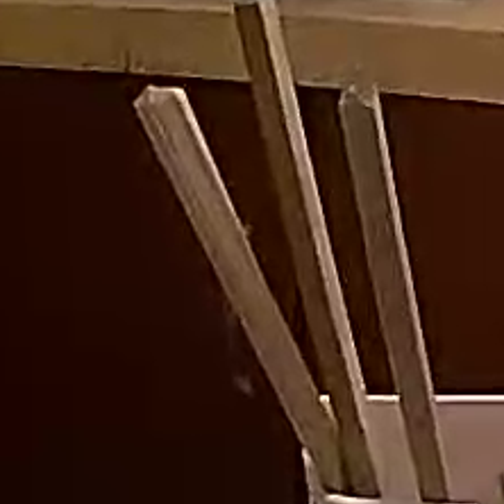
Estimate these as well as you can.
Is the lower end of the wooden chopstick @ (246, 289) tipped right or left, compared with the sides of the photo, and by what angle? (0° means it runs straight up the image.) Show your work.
Ends: lower (343, 490); upper (153, 87)
Result: 25° right
